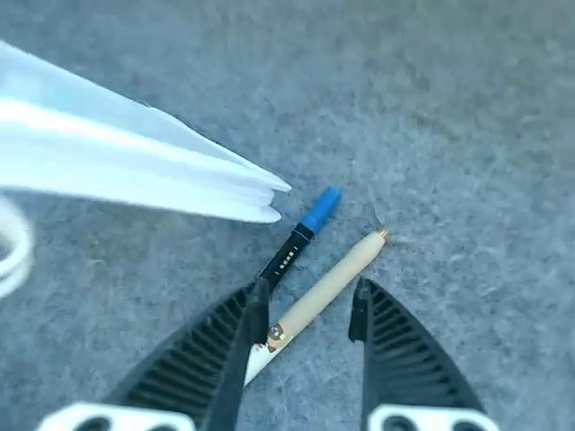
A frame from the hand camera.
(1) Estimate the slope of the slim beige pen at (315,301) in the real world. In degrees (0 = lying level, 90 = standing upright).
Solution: 1°
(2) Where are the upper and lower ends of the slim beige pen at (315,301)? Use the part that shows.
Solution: (386,229) and (239,378)
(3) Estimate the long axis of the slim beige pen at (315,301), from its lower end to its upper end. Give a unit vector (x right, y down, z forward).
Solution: [0.72, -0.69, 0.10]
